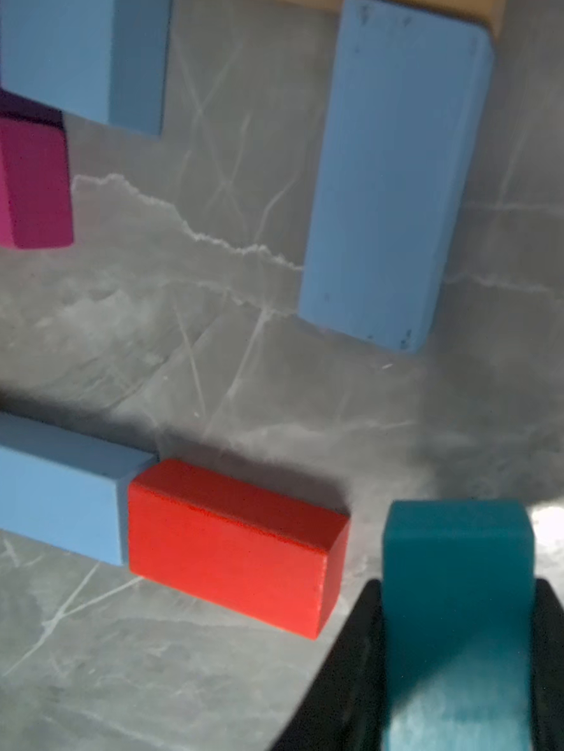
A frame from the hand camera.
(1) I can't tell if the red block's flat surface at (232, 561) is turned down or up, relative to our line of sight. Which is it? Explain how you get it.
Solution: Normal (right, down, forward): [-0.49, 0.26, -0.83]
Result: Down
